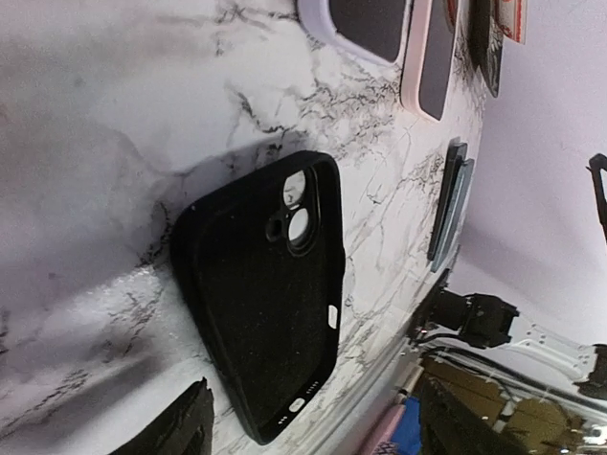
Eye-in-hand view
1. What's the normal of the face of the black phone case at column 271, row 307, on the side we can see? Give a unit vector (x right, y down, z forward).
[0.81, 0.25, -0.53]
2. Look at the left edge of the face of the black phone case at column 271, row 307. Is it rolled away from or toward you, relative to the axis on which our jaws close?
toward
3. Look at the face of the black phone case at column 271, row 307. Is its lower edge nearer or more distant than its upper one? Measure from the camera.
more distant
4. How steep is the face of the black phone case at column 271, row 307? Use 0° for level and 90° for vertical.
2°
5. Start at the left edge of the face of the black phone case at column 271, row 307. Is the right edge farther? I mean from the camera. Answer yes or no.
yes
